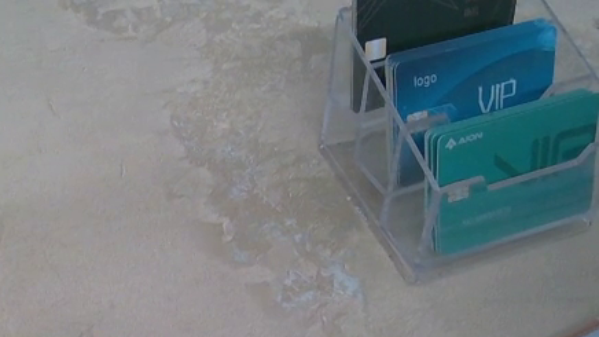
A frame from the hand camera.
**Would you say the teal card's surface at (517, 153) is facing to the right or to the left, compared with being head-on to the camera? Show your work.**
Normal (right, down, forward): x=0.48, y=0.00, z=-0.88
Result: to the right

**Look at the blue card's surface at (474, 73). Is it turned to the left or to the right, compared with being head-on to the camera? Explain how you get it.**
Normal (right, down, forward): x=0.45, y=0.00, z=-0.89
Result: to the right

